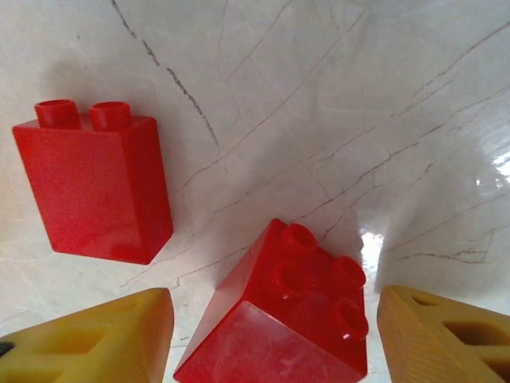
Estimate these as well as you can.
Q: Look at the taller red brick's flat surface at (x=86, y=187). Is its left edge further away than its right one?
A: Yes.
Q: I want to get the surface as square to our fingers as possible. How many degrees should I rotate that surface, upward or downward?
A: Turn it 2° down.
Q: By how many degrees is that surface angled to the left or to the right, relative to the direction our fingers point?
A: 11° left.
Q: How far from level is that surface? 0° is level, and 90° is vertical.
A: 1°.
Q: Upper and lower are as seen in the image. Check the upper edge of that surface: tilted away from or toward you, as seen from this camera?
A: Toward.
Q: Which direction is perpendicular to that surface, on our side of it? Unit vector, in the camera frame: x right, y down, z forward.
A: (-0.24, 0.44, -0.86)
